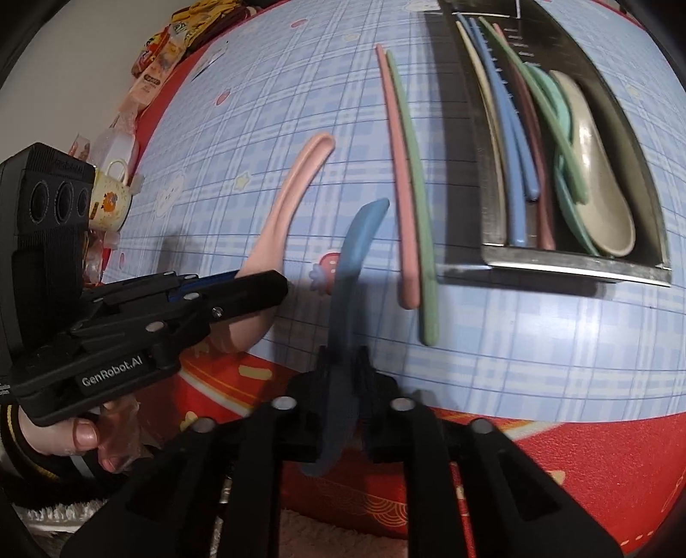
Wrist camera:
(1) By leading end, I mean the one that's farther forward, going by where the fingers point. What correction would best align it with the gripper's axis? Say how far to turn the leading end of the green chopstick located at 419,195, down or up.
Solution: turn it down by 66°
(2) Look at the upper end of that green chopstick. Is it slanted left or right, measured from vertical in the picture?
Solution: left
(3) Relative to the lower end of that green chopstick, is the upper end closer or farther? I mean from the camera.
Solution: farther
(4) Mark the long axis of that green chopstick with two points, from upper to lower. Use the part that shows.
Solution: 388,50 and 431,345
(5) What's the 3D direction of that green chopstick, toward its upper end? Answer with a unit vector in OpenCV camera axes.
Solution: [-0.01, -0.98, 0.18]
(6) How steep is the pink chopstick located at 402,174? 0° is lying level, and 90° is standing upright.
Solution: 0°
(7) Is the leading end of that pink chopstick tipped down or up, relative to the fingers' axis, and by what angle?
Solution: up by 66°
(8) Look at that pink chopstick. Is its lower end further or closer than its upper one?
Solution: closer
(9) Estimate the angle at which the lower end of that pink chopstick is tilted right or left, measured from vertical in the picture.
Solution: right by 7°
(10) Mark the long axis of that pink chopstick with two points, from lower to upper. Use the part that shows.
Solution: 412,309 and 378,44
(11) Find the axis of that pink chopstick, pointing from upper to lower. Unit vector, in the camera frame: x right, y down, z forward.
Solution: [0.00, 0.98, -0.18]
